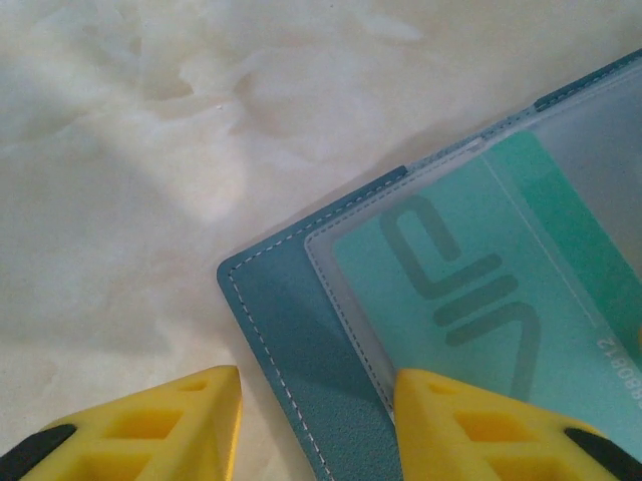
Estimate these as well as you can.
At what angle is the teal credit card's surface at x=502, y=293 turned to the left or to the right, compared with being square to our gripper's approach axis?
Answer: 2 degrees to the left
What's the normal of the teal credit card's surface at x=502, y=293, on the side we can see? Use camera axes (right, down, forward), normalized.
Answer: x=-0.02, y=-0.20, z=-0.98
